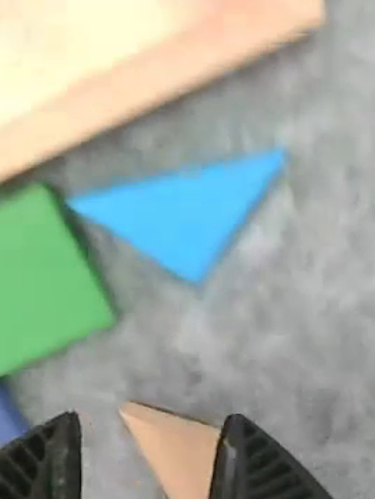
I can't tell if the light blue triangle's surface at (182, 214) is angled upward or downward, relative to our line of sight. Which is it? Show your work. Normal (right, down, forward): x=0.10, y=0.30, z=-0.95
Result: down
